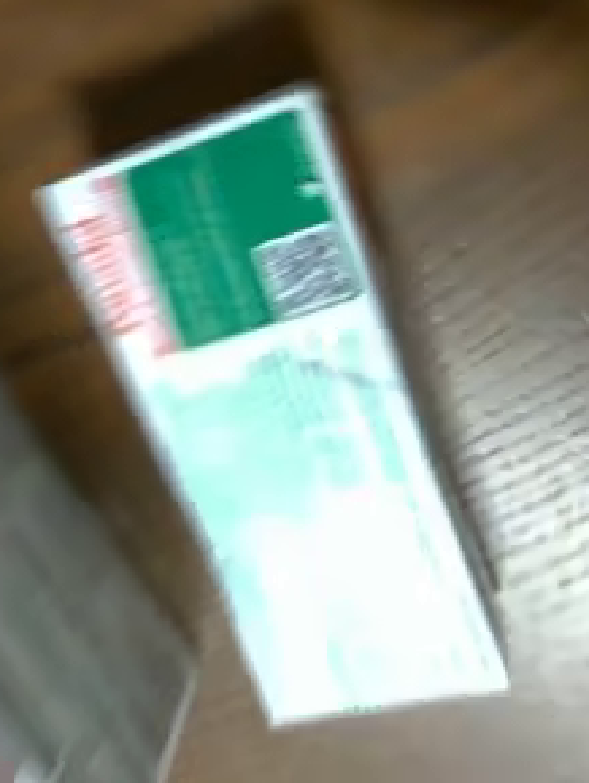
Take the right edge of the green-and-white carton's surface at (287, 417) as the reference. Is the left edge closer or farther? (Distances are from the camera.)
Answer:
Farther
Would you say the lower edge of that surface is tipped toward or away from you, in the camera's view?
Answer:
Away from me
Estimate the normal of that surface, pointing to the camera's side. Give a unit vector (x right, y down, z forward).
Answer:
(-0.20, 0.43, -0.88)
